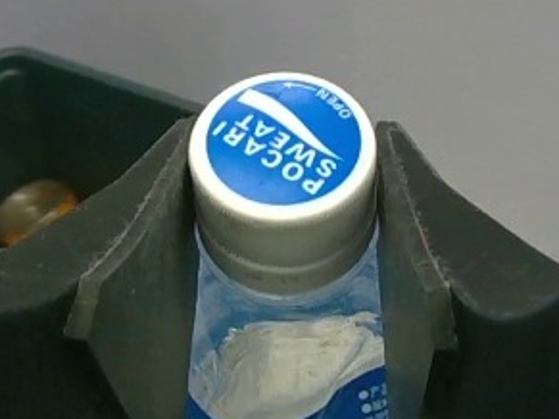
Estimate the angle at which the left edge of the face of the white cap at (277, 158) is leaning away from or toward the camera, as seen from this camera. away by 2°
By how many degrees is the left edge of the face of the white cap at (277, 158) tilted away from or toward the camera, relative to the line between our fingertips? toward by 1°
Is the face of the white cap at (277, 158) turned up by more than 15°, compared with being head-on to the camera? yes
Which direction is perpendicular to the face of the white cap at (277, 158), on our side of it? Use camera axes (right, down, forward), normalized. x=-0.03, y=-0.46, z=-0.89
